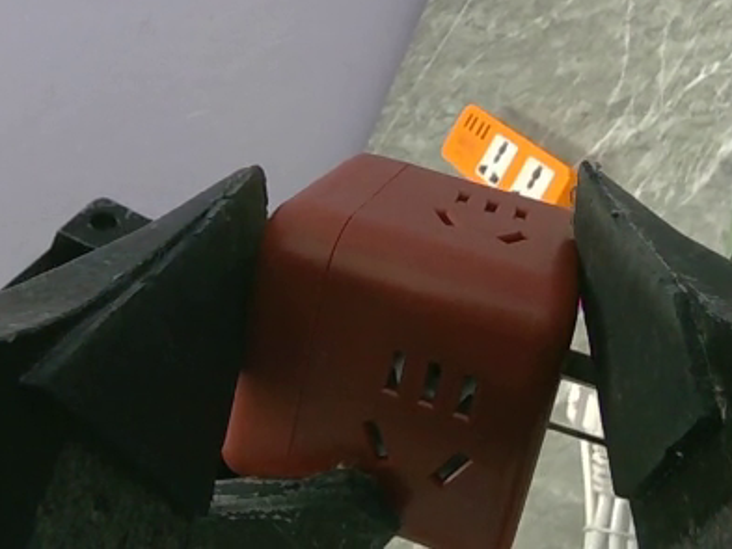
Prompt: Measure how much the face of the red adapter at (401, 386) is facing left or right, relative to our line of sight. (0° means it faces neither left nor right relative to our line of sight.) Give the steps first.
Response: Normal (right, down, forward): (-0.31, 0.32, -0.89)
Result: left by 17 degrees

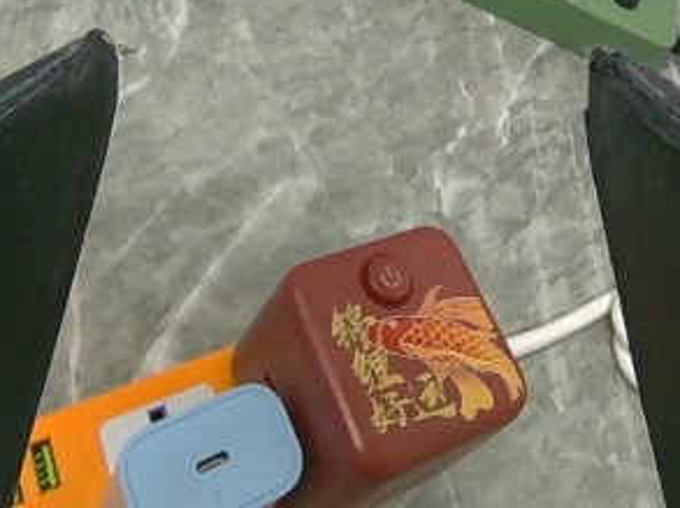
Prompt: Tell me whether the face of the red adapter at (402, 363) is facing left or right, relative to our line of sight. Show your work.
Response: Normal (right, down, forward): (0.33, -0.41, -0.85)
Result: right

